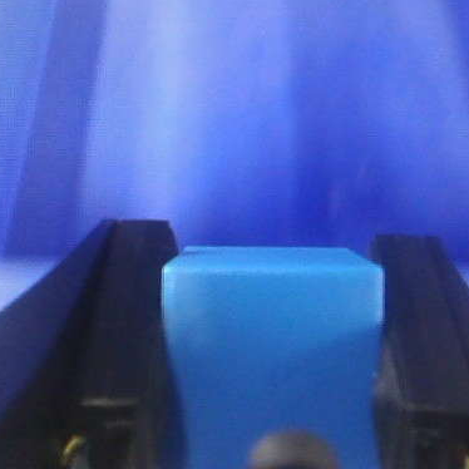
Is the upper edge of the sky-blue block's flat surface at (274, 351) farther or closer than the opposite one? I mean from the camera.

closer

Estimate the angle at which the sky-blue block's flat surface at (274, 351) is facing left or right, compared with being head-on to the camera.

right by 3 deg

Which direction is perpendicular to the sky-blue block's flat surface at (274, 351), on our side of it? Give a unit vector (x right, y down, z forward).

(-0.01, 0.15, -0.99)

